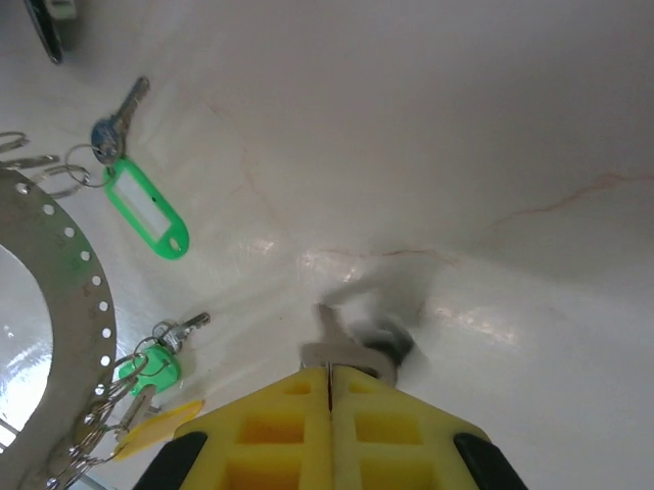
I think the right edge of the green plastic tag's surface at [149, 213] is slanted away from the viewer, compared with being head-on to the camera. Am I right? No.
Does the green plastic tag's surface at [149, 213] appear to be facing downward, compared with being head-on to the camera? Yes.
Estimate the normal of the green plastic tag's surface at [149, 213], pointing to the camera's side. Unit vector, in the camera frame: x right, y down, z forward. x=-0.37, y=0.32, z=-0.87
